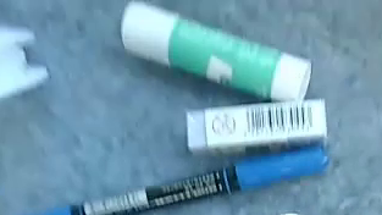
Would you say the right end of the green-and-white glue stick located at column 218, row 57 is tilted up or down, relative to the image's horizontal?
down

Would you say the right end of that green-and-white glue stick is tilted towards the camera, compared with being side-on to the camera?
yes

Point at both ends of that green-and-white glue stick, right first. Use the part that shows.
column 307, row 88 and column 122, row 23

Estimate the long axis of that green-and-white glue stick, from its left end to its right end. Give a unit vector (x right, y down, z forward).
[0.91, 0.28, -0.30]

